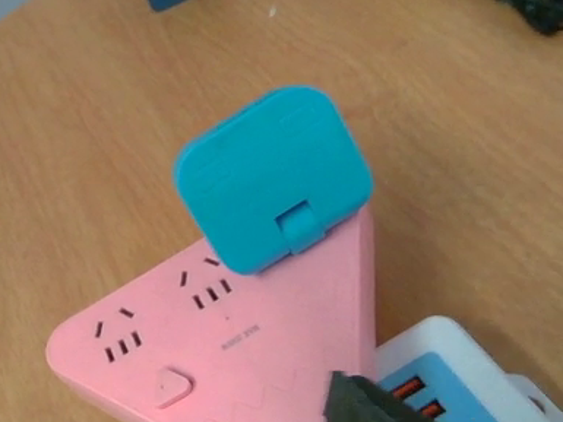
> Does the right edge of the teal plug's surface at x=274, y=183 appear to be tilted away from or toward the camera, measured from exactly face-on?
away
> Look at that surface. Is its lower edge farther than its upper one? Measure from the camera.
yep
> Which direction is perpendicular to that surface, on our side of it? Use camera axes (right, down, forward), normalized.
x=0.31, y=0.20, z=-0.93
